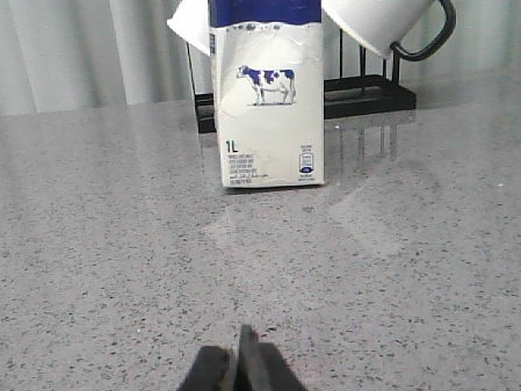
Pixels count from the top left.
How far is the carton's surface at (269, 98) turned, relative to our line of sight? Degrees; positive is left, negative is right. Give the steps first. Normal (right, down, forward): x=-0.02, y=0.36, z=-0.93
Result: 0
